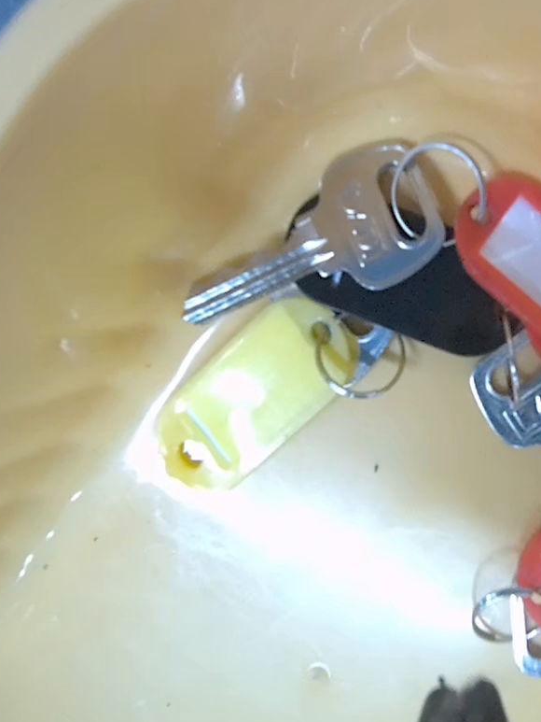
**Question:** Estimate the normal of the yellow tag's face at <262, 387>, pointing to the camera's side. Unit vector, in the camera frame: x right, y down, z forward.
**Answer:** x=-0.24, y=0.28, z=-0.93

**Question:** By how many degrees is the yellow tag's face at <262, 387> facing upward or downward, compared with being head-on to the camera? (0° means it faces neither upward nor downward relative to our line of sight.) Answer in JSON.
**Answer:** {"direction": "down", "degrees": 19}

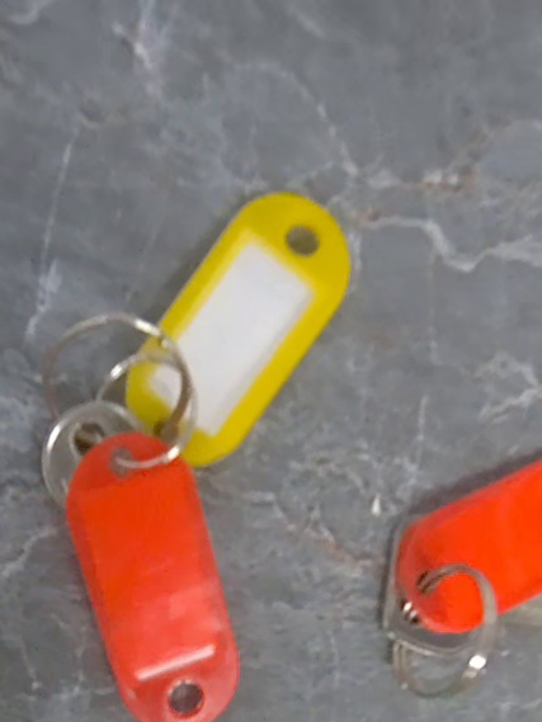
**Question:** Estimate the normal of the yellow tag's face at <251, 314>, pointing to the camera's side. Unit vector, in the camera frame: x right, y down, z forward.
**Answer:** x=0.22, y=-0.43, z=-0.87

